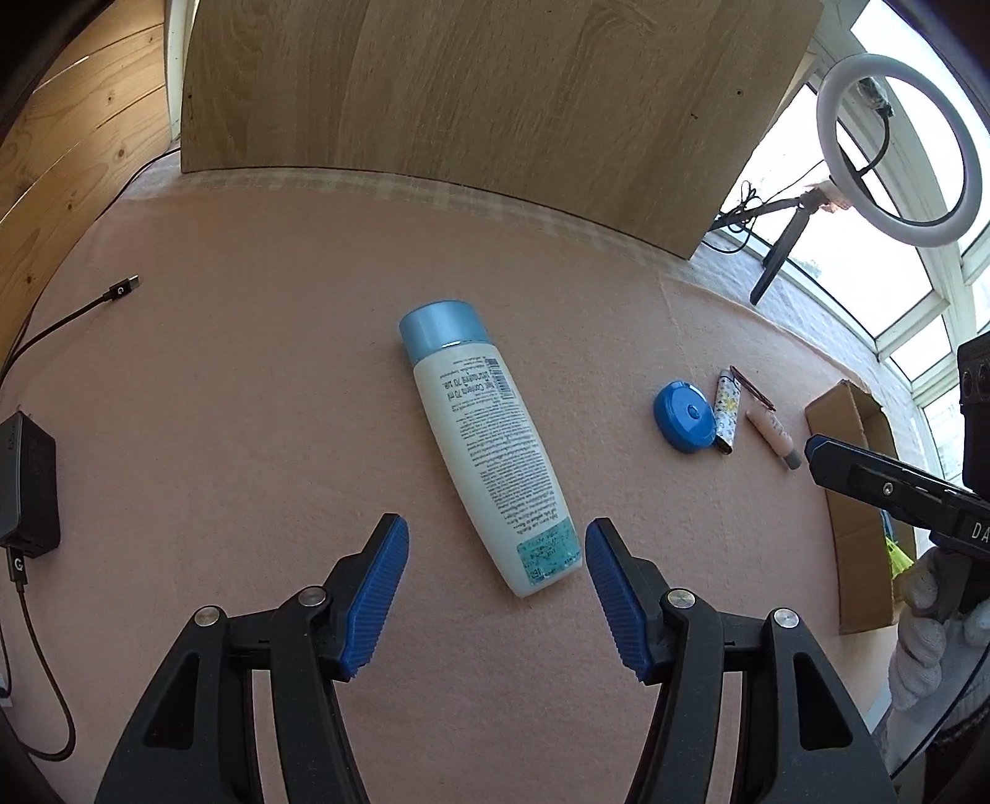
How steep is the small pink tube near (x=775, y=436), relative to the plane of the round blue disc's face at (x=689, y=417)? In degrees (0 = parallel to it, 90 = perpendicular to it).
1°
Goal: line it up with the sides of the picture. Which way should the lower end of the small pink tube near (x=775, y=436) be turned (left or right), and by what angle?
turn it left by 38°
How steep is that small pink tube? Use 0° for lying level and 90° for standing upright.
0°
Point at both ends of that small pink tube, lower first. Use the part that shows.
(x=799, y=467) and (x=750, y=406)
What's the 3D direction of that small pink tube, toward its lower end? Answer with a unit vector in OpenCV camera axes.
(0.74, 0.66, -0.11)
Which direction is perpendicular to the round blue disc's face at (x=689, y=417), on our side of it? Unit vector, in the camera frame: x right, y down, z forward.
(0.28, -0.43, -0.86)
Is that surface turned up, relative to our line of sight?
yes
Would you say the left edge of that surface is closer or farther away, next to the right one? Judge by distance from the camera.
closer
